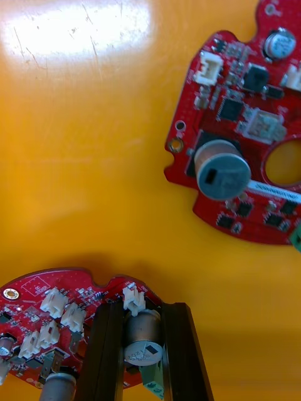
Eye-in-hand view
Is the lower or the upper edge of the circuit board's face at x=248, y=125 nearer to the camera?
The upper edge
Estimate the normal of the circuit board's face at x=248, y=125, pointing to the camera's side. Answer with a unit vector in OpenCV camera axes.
[-0.11, 0.51, -0.85]
